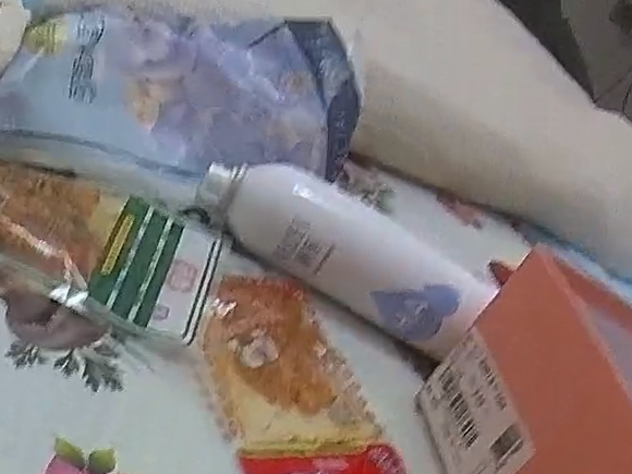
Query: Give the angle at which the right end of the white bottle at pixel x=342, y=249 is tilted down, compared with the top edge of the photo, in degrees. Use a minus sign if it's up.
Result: 31
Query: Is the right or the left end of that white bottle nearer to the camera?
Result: the left end
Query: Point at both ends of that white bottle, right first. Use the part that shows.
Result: x=472, y=333 and x=206, y=174
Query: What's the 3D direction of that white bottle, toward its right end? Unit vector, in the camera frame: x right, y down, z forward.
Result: (0.86, 0.50, 0.11)
